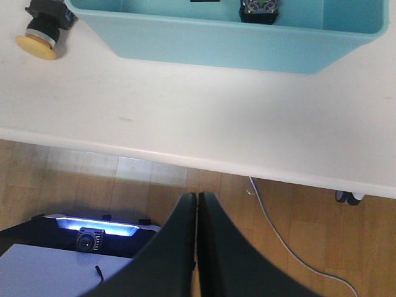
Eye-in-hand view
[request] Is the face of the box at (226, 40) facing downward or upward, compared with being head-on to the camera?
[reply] Down
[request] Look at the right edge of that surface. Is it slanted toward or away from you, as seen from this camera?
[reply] Toward
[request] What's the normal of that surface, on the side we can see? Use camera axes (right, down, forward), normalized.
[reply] [-0.10, 1.00, -0.01]
